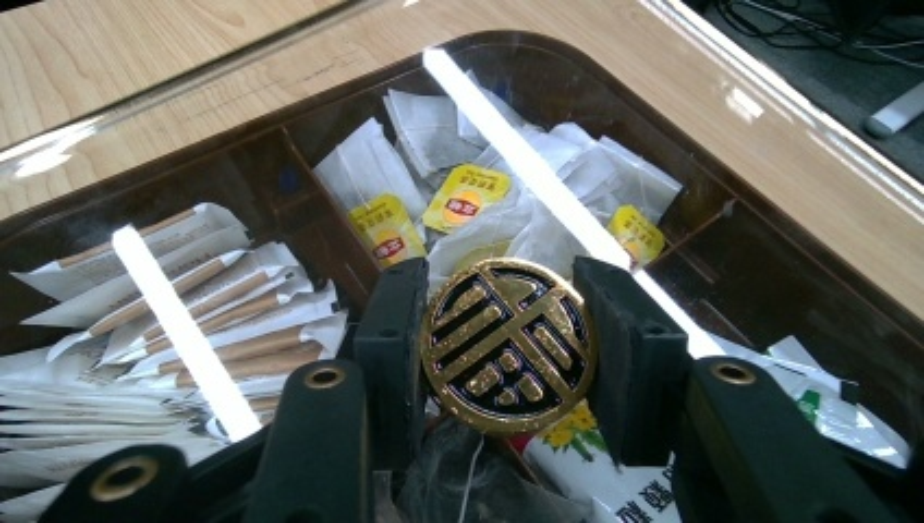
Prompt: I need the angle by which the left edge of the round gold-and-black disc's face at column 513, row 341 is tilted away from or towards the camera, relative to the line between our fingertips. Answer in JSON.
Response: {"direction": "away", "degrees": 2}

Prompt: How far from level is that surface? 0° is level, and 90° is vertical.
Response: 11 degrees.

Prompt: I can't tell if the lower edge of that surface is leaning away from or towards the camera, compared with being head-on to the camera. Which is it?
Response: Towards.

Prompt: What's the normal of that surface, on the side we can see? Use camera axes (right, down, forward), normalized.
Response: [-0.02, -0.35, -0.94]

